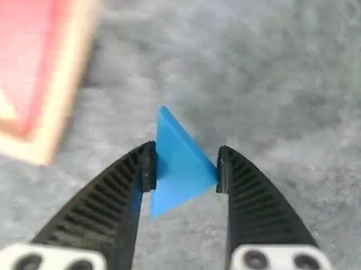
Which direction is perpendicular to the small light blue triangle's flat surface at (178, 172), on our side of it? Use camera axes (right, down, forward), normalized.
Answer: [-0.25, 0.45, -0.86]
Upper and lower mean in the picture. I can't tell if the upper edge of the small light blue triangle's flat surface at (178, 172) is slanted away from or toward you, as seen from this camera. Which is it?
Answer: Toward.
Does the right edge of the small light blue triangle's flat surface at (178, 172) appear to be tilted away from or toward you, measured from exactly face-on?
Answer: Toward.
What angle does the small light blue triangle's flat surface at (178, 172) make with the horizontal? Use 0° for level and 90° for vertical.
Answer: 14 degrees.
